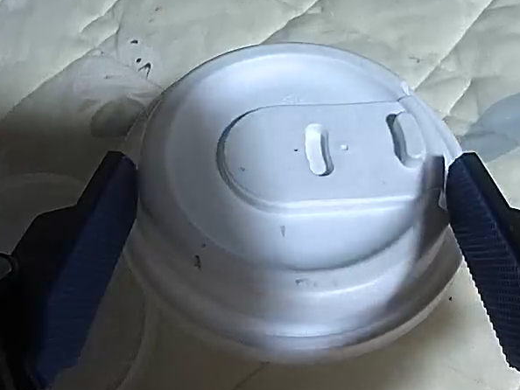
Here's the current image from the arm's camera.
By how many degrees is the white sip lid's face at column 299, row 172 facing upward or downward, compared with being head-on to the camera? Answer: 31° up.
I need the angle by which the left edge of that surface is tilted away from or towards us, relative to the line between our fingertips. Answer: 0°.
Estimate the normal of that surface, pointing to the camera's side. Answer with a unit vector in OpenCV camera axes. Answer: x=-0.05, y=-0.47, z=-0.88
